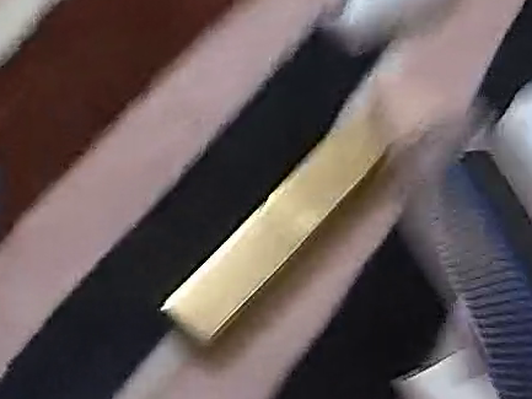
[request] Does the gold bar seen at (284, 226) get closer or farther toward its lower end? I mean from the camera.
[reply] Closer.
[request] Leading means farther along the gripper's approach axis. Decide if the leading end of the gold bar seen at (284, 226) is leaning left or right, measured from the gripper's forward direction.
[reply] Right.
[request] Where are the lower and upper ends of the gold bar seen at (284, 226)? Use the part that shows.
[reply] (182, 332) and (381, 115)
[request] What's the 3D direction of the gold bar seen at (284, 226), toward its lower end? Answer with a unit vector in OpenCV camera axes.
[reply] [-0.60, 0.64, -0.47]
